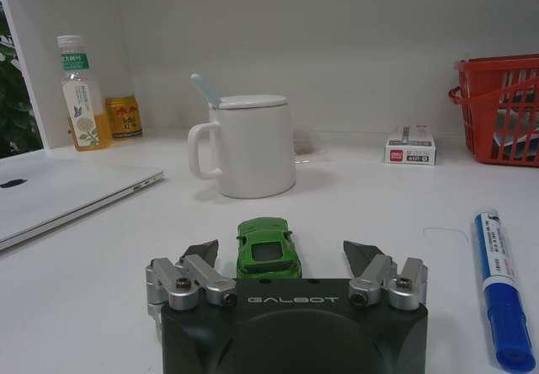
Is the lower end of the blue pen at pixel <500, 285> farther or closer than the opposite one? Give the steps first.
Ends: lower <518, 372>; upper <487, 210>
Axis, upper to lower (right, down, forward): (-0.47, 0.35, -0.81)
Result: closer
